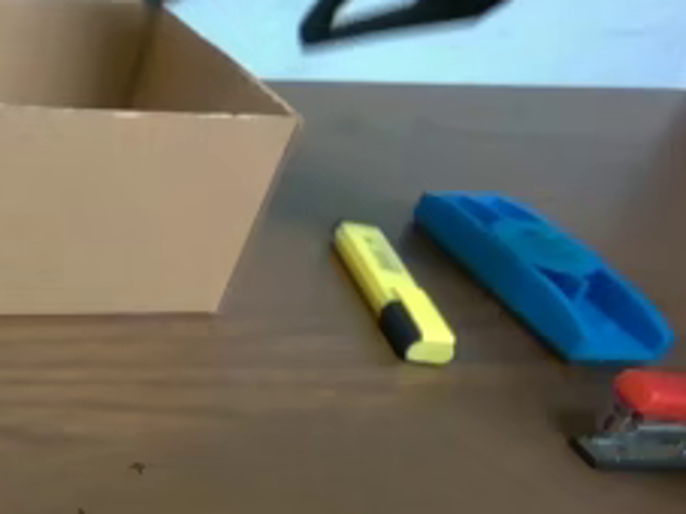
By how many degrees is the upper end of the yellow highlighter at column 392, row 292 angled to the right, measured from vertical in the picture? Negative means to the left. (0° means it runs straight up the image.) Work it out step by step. Ends: upper column 346, row 221; lower column 439, row 366
Result: -33
